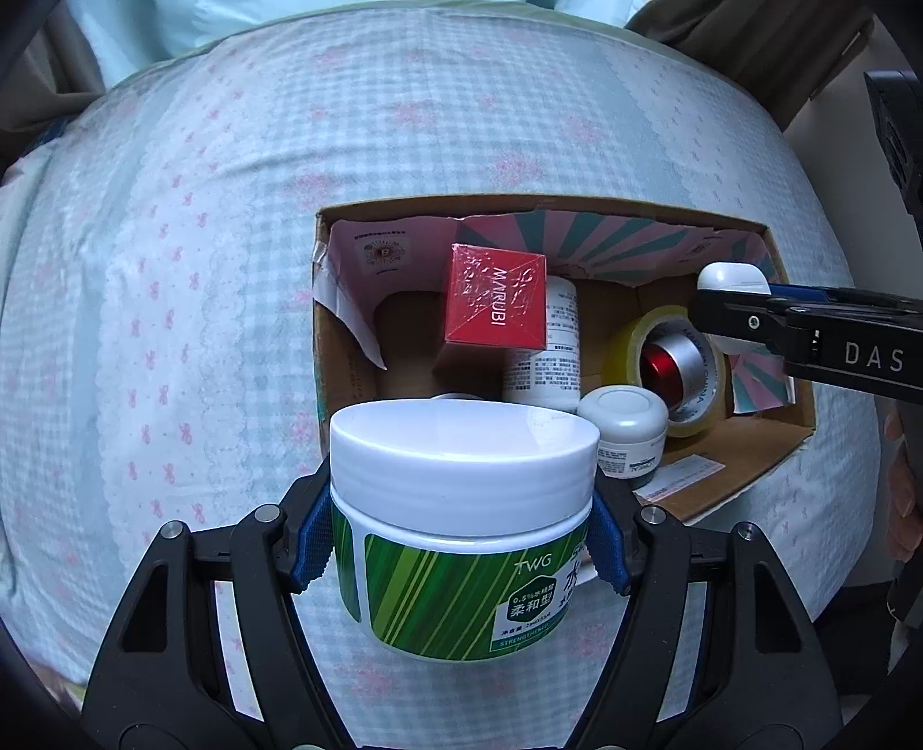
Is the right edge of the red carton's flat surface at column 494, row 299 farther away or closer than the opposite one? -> farther away
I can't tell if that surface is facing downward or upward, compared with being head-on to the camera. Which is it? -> upward
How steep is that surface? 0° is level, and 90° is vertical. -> 4 deg
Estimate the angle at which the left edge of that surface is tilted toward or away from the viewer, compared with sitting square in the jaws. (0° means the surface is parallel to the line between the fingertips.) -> 5 deg toward the viewer
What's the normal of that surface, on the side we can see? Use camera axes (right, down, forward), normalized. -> [0.11, -0.07, -0.99]
